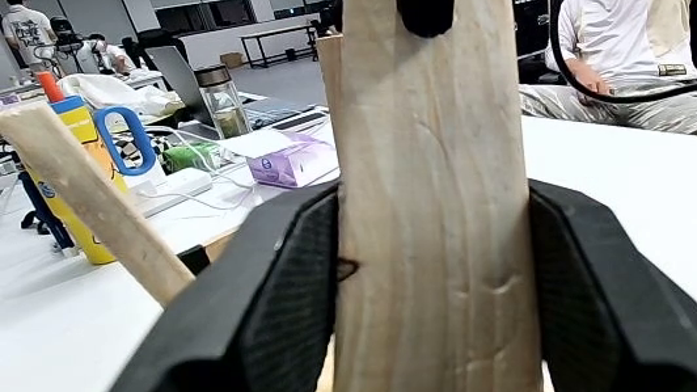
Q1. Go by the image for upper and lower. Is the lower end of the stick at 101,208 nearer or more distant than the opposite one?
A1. more distant

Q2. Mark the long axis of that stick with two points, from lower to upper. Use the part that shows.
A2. 178,294 and 14,106

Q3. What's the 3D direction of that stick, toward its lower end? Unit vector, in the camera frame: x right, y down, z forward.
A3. x=0.46, y=0.80, z=0.38

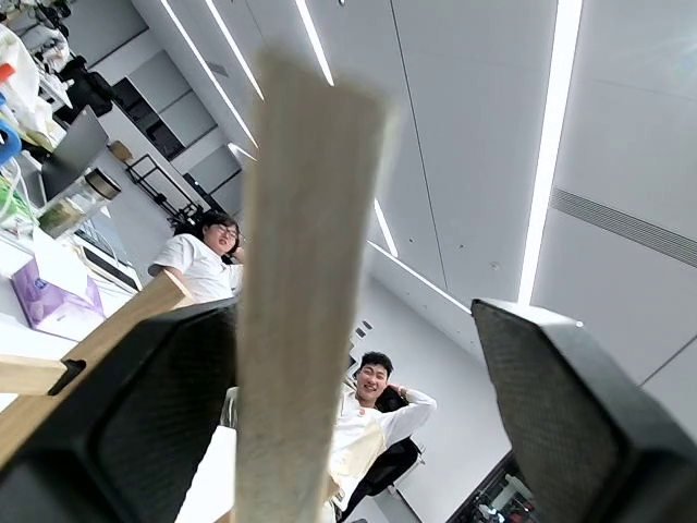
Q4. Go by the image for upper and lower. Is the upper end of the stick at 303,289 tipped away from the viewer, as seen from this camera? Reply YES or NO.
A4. NO

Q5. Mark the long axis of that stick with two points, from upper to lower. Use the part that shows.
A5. 326,65 and 277,522

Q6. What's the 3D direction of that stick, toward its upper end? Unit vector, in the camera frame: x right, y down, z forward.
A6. x=0.14, y=-0.96, z=-0.24

